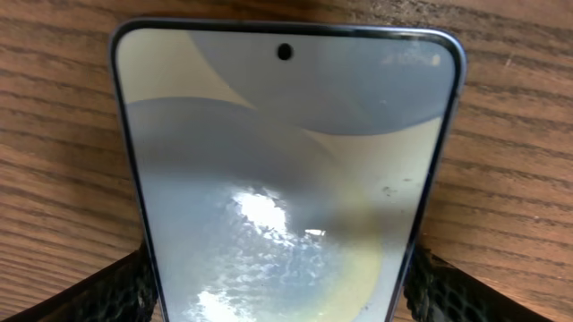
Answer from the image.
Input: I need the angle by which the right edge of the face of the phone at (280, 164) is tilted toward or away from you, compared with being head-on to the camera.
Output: 3° toward me
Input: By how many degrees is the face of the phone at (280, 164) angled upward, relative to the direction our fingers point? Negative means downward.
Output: 0
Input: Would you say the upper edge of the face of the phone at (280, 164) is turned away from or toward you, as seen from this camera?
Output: Toward me
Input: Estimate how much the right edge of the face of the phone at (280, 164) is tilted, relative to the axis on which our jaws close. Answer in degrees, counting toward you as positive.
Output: 1
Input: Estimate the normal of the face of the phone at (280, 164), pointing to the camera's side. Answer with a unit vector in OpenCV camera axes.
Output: [-0.03, 0.45, -0.89]
